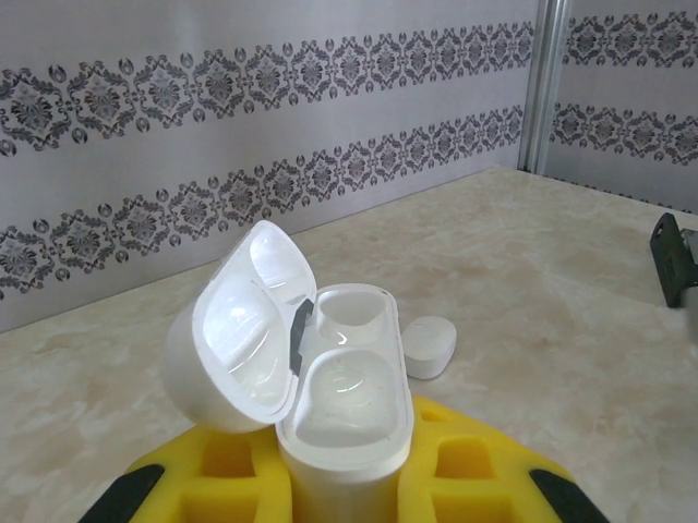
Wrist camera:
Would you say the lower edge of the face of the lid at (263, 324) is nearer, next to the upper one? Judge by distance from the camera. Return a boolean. true
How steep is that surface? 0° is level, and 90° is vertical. 51 degrees
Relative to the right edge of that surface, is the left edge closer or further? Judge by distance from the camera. closer
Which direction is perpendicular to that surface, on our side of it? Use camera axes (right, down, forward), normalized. (0.73, -0.56, -0.38)
